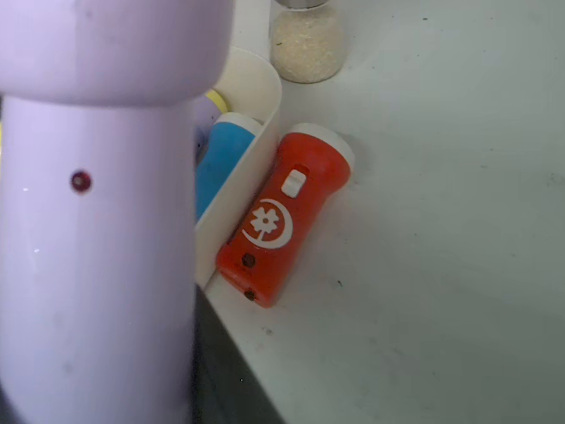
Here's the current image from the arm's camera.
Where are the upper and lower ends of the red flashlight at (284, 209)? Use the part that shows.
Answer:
(329, 130) and (238, 290)
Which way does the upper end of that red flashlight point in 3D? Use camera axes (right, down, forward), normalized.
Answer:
(0.49, -0.79, 0.36)
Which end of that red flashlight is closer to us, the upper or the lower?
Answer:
Lower
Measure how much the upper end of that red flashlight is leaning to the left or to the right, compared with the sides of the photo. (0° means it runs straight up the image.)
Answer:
Right by 29°
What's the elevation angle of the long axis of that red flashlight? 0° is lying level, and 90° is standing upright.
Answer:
7°
